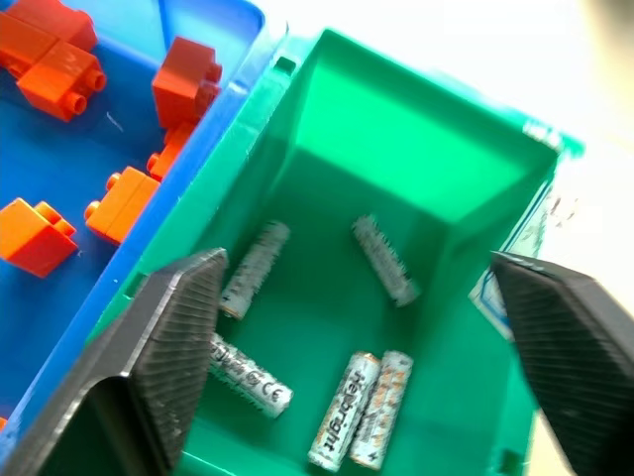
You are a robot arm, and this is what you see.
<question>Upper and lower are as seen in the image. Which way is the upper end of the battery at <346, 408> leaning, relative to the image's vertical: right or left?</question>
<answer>right</answer>
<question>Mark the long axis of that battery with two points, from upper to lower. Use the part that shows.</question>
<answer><369, 353> and <320, 467></answer>
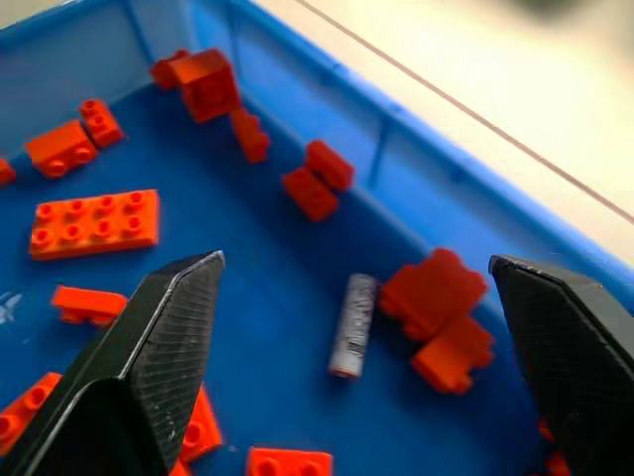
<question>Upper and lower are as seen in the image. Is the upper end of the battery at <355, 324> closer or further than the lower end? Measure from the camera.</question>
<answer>further</answer>
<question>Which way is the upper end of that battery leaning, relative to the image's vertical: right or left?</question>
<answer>right</answer>
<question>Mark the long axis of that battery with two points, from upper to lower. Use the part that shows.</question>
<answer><366, 274> and <343, 376></answer>
